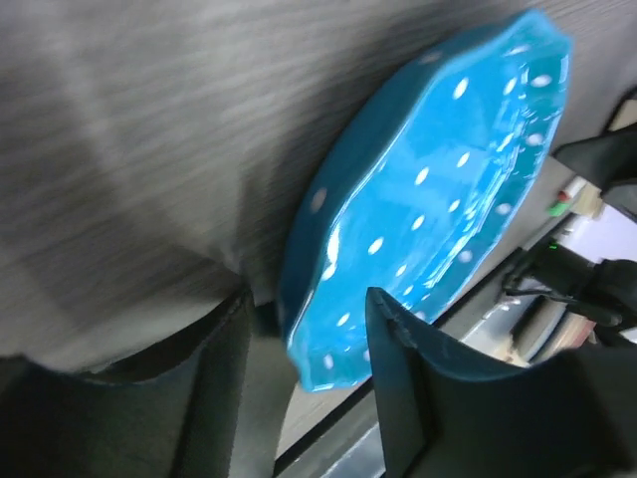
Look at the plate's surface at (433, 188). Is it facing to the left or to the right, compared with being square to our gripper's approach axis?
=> right
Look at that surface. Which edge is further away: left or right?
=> right
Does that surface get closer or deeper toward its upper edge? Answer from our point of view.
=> closer
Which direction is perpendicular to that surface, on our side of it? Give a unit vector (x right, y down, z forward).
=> x=0.63, y=0.52, z=-0.58
